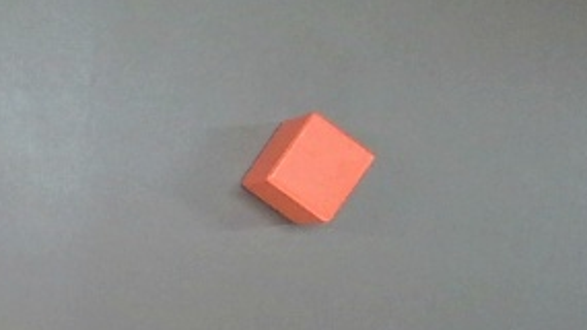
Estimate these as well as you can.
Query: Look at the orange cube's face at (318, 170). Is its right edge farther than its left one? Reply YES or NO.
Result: YES
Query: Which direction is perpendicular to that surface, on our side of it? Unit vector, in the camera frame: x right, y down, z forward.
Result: x=0.39, y=-0.04, z=-0.92
